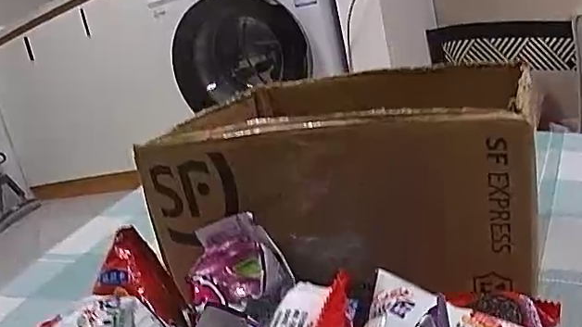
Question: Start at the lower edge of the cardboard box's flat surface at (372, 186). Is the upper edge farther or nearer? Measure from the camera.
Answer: nearer

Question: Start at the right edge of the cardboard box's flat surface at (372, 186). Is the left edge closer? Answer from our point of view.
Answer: no

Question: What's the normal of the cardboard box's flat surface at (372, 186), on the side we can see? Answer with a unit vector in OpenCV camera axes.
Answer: x=-0.38, y=0.33, z=-0.86

